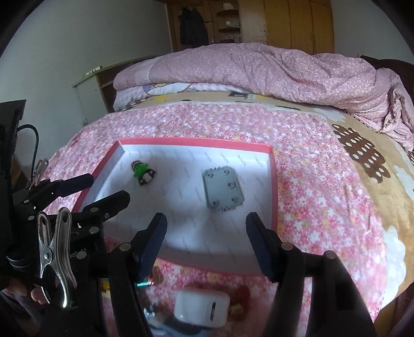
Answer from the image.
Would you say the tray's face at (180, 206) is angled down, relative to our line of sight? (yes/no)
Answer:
No
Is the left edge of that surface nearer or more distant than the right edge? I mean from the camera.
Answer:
More distant
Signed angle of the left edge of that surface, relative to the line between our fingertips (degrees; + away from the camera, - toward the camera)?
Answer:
7
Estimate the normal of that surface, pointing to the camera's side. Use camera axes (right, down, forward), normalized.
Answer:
[-0.12, -0.62, -0.78]
